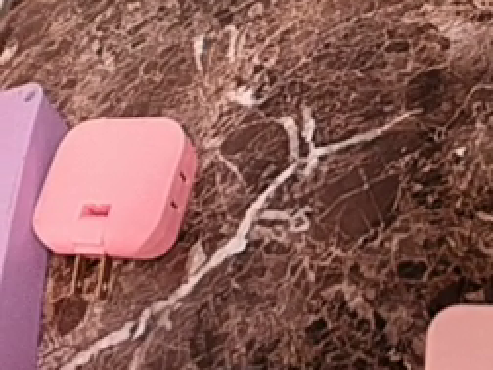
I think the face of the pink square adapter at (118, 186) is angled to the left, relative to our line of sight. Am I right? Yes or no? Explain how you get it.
Normal (right, down, forward): x=-0.32, y=-0.48, z=-0.82
Result: Yes
